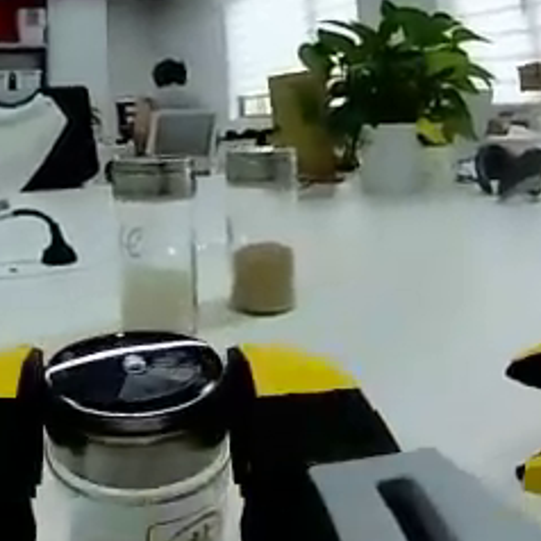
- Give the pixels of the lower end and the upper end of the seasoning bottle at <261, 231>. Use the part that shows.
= <263, 314> and <258, 148>
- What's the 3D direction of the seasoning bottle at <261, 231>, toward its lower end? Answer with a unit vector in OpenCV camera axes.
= [0.03, 0.95, 0.32]
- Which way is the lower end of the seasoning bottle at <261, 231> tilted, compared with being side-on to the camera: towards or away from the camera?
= away
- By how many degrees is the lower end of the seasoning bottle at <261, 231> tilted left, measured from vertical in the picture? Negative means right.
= -2
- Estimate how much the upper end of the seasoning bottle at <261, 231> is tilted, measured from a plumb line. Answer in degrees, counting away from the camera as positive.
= -1
